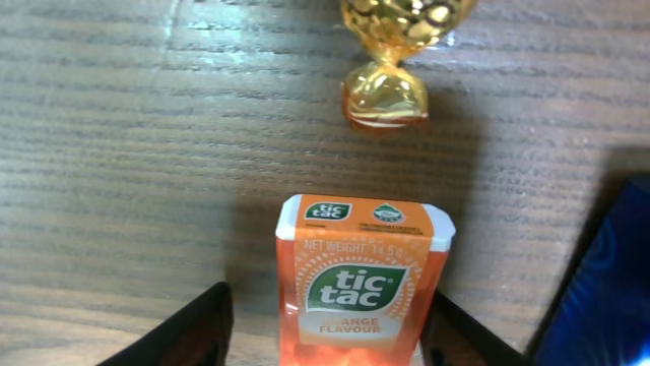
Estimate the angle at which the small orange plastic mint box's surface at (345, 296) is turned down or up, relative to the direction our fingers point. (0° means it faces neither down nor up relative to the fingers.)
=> 2° down
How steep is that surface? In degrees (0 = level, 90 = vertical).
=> 2°
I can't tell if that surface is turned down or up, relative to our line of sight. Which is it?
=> down
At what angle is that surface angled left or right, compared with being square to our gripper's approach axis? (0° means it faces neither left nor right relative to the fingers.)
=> 1° right
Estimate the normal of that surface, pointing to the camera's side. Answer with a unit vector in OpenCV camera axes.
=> [-0.04, 0.47, -0.88]
